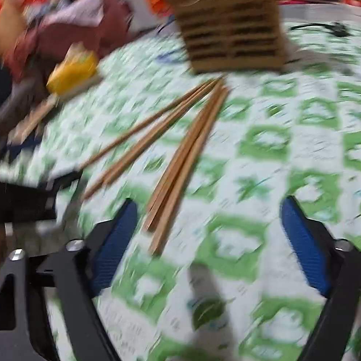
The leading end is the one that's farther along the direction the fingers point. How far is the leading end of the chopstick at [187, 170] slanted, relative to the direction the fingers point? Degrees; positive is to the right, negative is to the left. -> 20
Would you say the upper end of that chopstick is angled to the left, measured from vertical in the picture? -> No
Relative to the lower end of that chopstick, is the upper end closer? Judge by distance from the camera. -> No
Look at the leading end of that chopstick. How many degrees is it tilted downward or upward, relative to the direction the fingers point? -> Up by 33°
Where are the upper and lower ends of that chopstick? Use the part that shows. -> [225, 87] and [149, 253]
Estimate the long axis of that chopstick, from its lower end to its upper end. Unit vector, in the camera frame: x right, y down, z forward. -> (0.37, -0.80, 0.47)
